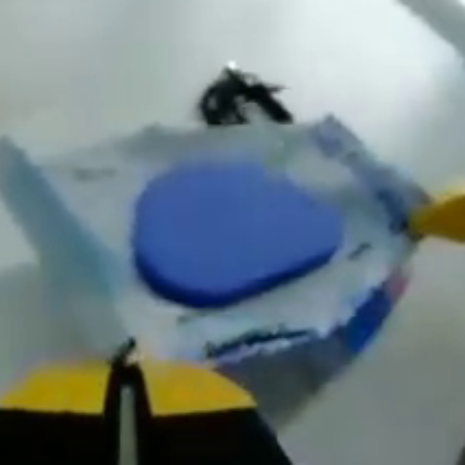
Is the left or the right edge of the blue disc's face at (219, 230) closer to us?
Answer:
The left edge
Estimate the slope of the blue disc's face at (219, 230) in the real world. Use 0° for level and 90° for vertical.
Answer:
8°
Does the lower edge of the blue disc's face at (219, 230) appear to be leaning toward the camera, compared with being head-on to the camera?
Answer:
Yes
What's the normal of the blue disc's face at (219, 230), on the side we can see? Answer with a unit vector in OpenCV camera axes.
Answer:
x=0.38, y=-0.67, z=-0.64
